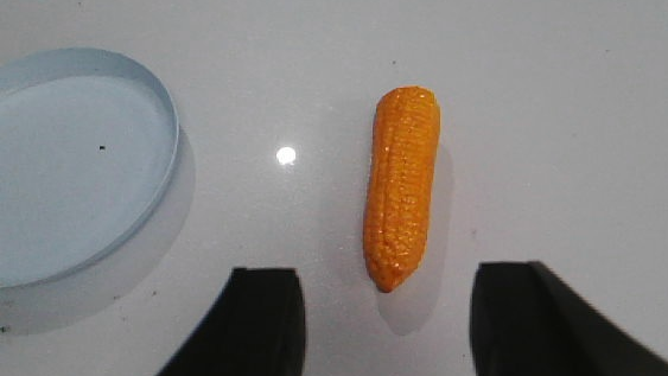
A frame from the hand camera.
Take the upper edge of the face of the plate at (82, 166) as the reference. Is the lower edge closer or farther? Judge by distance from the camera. Closer.
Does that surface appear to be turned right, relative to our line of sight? No.
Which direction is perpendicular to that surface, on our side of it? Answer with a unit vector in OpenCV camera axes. x=-0.08, y=-0.47, z=-0.88
